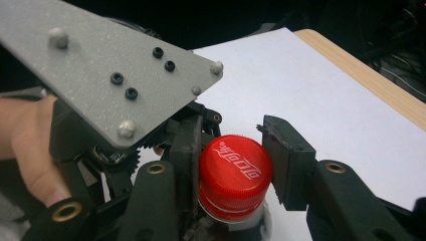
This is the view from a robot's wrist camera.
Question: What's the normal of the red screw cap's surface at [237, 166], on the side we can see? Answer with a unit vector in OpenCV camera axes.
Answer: [0.13, -0.71, -0.69]

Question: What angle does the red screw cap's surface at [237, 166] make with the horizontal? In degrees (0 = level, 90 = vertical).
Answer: 9 deg

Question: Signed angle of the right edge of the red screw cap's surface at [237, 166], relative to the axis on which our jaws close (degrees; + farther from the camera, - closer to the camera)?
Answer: 7

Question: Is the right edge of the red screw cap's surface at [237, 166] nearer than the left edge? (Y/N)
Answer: N

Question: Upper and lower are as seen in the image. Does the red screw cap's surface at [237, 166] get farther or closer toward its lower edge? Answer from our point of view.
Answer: closer

